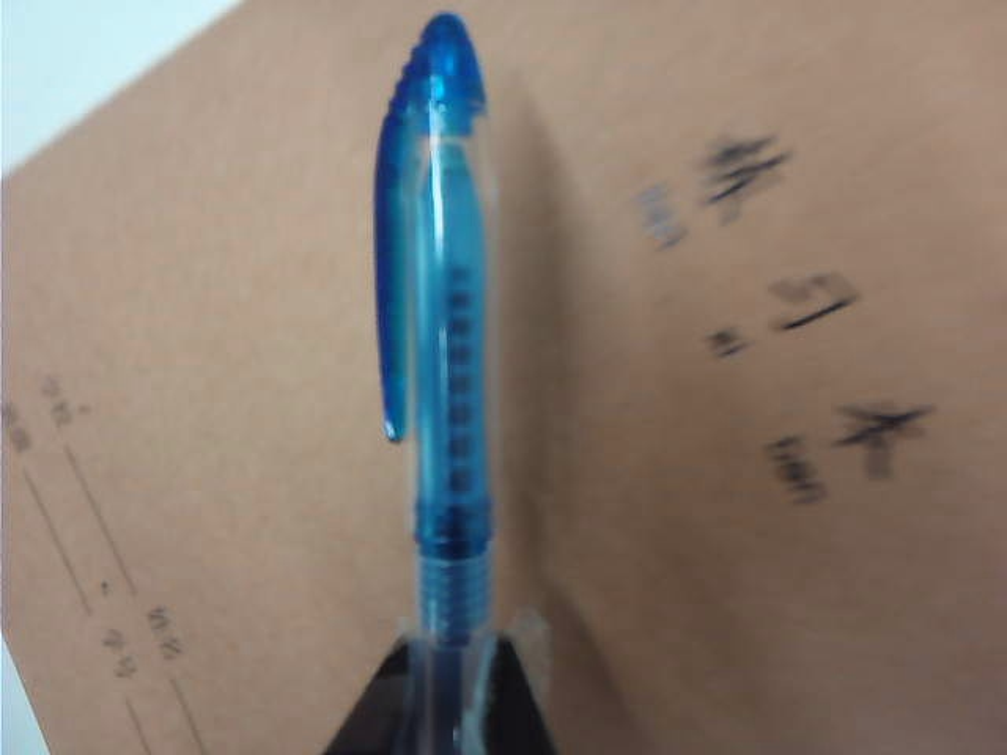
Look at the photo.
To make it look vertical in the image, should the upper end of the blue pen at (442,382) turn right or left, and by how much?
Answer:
Turn it right by 4 degrees.
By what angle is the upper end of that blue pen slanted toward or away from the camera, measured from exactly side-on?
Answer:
Toward the camera by 3 degrees.
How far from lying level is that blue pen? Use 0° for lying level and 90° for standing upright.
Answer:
2 degrees.
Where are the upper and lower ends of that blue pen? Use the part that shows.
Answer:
(414,14) and (468,751)
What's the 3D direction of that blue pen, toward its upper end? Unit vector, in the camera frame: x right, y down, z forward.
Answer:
[-0.07, -1.00, -0.05]
